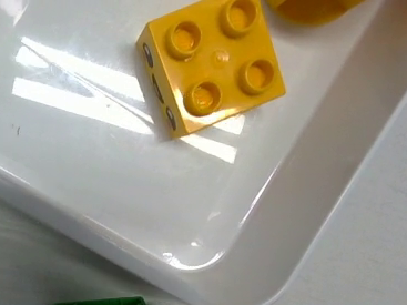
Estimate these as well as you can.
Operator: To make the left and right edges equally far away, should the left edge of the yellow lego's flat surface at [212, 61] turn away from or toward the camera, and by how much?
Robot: Turn it 17 deg away from the camera
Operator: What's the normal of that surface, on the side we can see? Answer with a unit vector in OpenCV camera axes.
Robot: (0.28, -0.02, -0.96)
